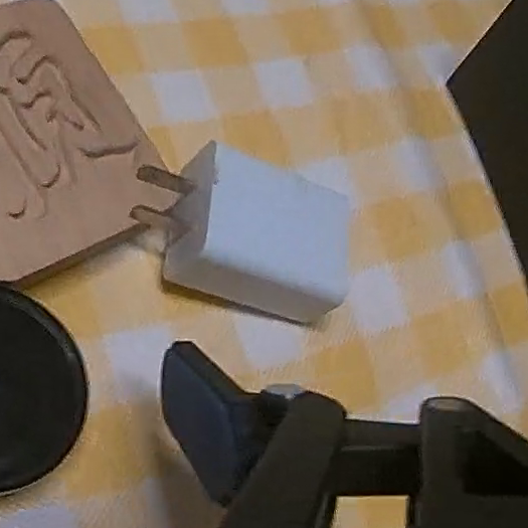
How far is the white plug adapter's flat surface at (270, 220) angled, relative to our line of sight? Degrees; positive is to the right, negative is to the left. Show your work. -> Normal (right, down, forward): [0.57, -0.33, -0.75]
Result: 38
